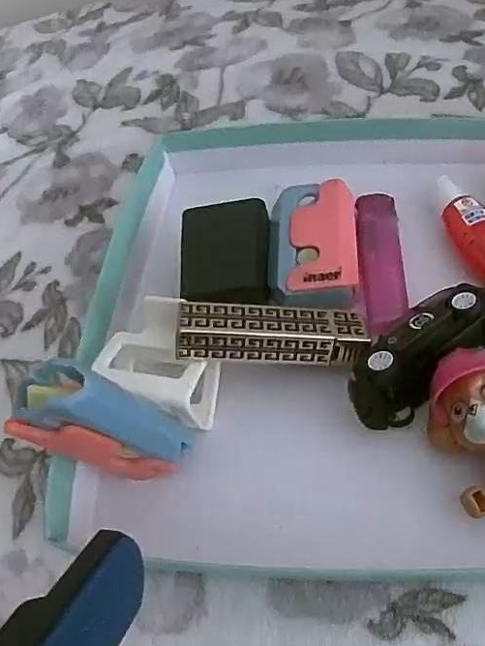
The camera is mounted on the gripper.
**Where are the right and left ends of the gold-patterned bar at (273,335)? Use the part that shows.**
(370,343) and (176,327)

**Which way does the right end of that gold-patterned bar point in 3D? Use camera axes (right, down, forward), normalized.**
x=0.99, y=0.09, z=0.05

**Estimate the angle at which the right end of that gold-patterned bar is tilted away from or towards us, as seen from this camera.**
Away from us by 6 degrees.

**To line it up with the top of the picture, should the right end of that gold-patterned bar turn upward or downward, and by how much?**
Turn it upward by 5 degrees.

